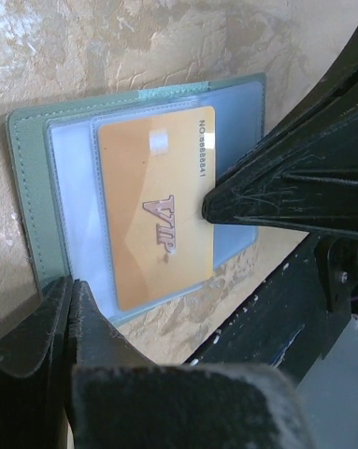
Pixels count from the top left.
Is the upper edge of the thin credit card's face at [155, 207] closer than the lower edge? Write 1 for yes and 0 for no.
1
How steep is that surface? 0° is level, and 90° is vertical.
14°
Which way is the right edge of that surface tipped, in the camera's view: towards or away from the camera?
away
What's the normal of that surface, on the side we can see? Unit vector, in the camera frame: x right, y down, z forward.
x=0.60, y=0.25, z=-0.76
